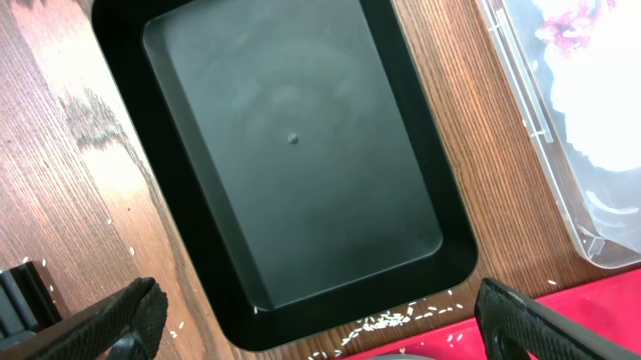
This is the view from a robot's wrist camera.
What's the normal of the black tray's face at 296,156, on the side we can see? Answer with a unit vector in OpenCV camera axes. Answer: x=-0.05, y=0.10, z=-0.99
